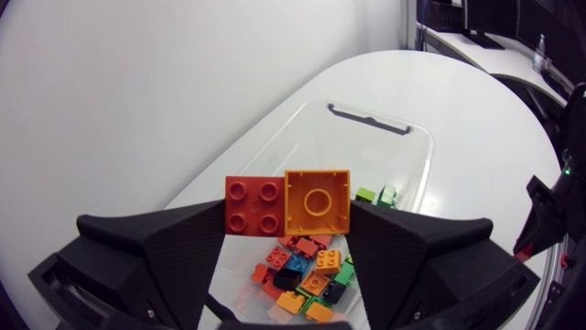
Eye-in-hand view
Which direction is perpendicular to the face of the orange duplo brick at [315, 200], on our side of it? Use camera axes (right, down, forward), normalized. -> x=0.04, y=-0.05, z=-1.00
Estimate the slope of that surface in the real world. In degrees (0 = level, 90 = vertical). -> 37°
